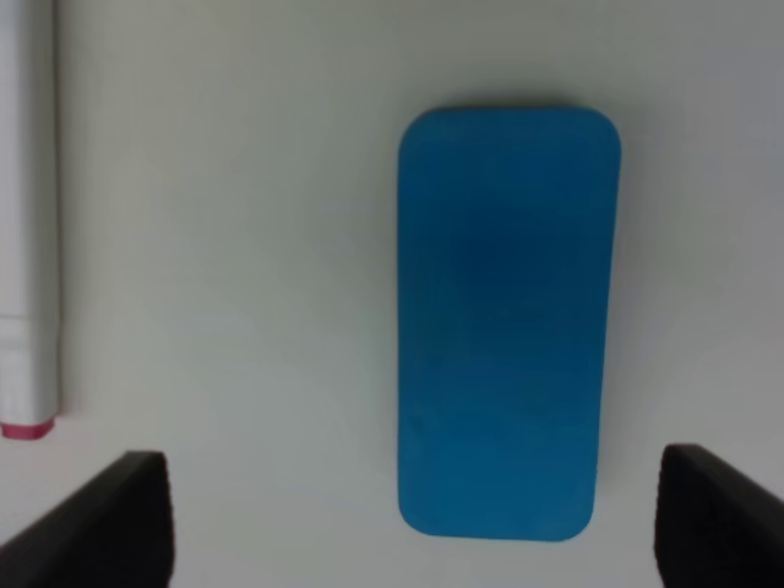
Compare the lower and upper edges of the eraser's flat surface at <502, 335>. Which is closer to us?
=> Upper
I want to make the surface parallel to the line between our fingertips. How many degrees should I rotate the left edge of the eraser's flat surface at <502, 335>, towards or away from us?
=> Turn it 3° towards us
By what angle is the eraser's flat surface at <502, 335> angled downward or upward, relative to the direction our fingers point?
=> 7° up
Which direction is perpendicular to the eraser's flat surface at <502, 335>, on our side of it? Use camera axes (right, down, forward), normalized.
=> [-0.06, 0.25, -0.97]
